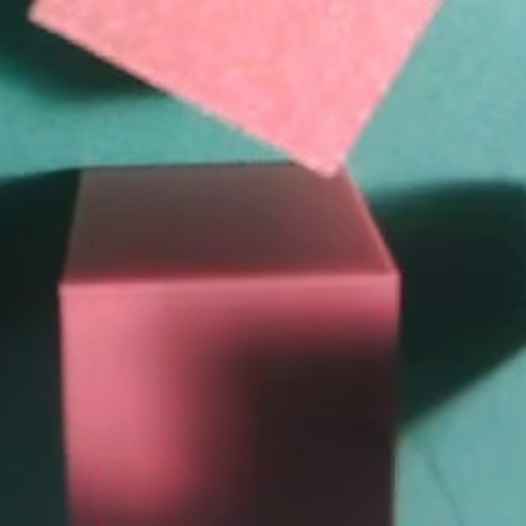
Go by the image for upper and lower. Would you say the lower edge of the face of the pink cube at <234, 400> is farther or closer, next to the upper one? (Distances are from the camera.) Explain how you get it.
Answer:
Normal (right, down, forward): [0.09, 0.44, -0.90]
Result: Farther.
